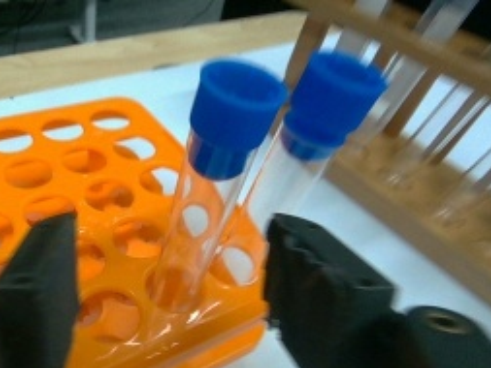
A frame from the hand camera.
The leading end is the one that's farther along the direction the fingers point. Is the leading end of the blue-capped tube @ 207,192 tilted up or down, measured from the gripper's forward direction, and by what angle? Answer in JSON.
{"direction": "down", "degrees": 58}
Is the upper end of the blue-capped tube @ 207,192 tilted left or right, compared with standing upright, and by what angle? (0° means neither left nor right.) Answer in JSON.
{"direction": "none", "degrees": 0}
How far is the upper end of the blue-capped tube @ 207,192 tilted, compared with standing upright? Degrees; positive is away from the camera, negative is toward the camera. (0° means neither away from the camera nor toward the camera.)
-1
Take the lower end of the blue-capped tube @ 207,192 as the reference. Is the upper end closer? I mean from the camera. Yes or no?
Yes.
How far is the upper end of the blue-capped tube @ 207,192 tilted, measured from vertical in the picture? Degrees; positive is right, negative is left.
17
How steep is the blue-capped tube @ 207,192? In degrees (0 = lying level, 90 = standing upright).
89 degrees.
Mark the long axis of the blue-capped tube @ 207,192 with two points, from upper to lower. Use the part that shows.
247,62 and 171,311
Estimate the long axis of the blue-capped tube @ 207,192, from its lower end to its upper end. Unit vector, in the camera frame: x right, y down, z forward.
[0.27, -0.73, -0.63]
